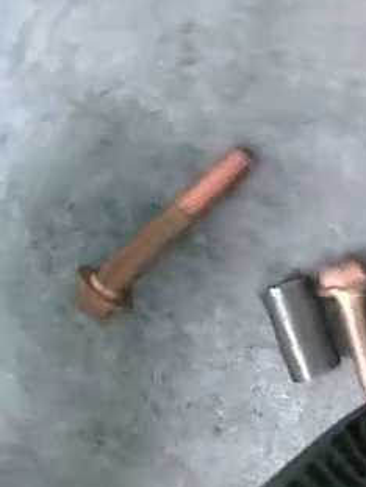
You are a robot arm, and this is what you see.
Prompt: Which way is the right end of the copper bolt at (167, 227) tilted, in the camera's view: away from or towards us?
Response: towards

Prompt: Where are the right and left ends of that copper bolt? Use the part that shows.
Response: (247, 150) and (81, 310)

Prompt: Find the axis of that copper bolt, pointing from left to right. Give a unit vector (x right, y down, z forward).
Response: x=0.65, y=-0.69, z=-0.31

